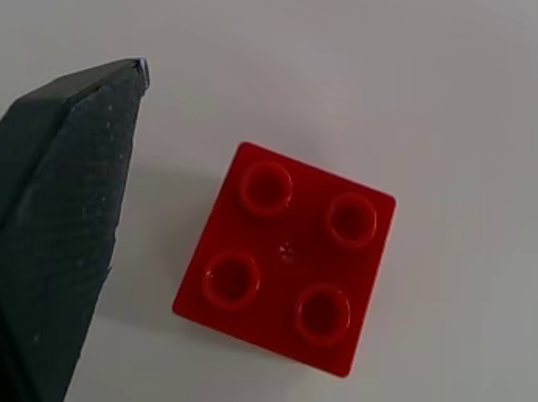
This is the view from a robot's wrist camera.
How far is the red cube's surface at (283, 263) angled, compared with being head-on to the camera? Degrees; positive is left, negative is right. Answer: -4
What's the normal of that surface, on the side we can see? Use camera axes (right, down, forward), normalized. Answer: [0.05, -0.14, -0.99]
